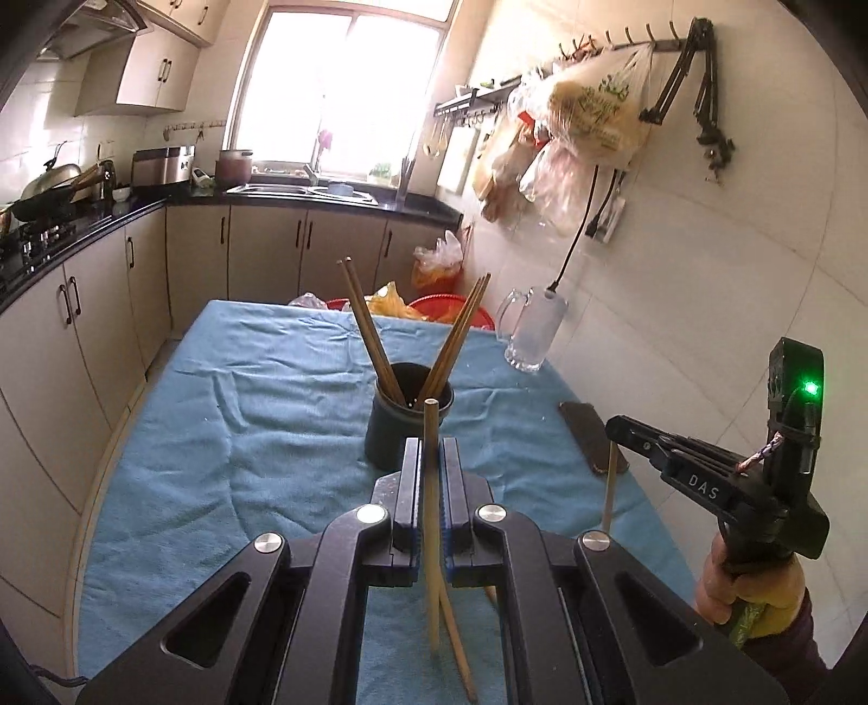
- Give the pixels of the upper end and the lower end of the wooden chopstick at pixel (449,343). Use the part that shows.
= (480,276) and (417,409)
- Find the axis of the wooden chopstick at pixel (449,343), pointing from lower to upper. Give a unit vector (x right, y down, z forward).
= (0.43, -0.90, 0.06)
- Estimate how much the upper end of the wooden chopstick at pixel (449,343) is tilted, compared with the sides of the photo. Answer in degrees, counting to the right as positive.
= 26
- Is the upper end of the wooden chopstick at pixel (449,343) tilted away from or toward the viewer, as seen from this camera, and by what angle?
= away from the viewer by 6°
